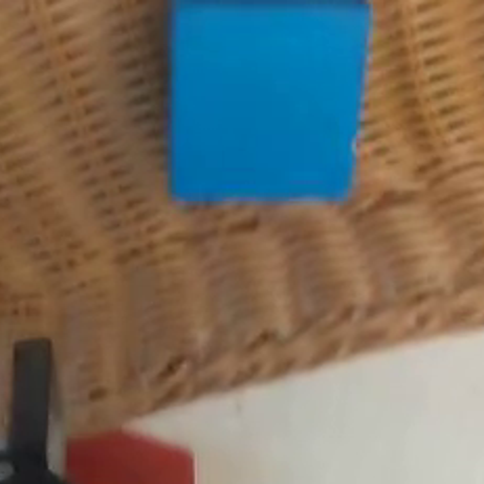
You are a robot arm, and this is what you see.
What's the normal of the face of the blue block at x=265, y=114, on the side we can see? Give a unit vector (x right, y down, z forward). [0.00, 0.52, -0.85]
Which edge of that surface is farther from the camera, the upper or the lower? Lower.
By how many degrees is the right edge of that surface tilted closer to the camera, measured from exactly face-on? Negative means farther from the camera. -1
